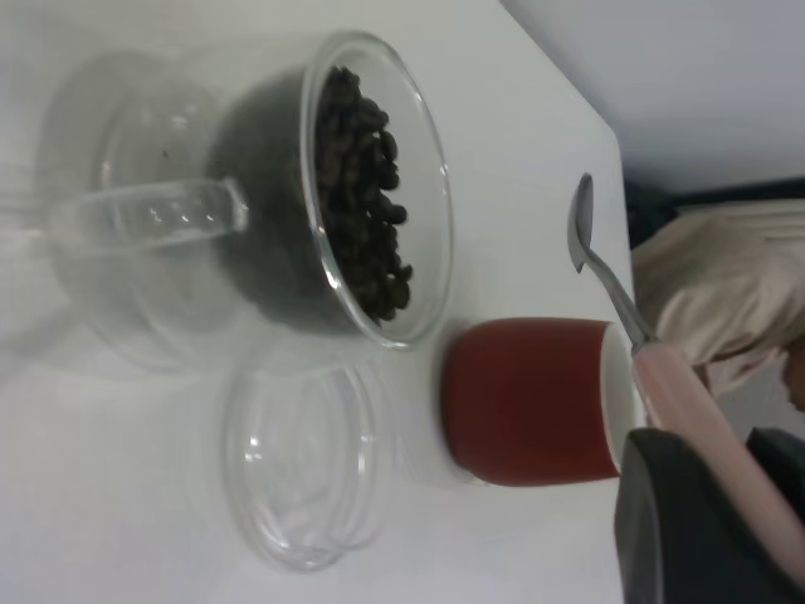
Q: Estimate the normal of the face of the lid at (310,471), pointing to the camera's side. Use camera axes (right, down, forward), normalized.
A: x=0.88, y=-0.08, z=-0.47
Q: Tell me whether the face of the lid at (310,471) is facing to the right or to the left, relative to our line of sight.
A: Right.
